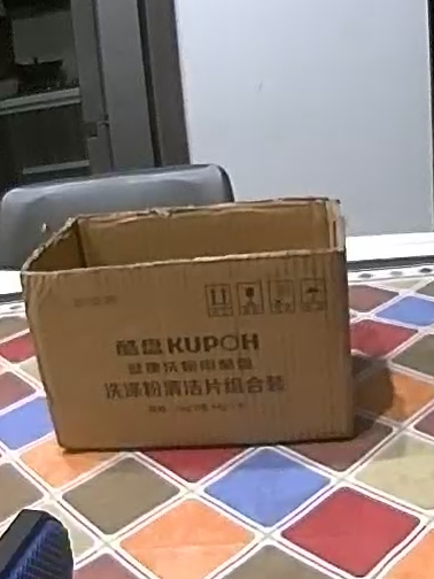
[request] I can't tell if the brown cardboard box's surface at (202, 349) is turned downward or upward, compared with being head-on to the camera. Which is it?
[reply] Down.
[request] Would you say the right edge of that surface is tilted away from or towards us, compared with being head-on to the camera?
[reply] Towards.
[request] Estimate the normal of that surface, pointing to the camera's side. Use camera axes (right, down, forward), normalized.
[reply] [-0.12, 0.39, -0.92]
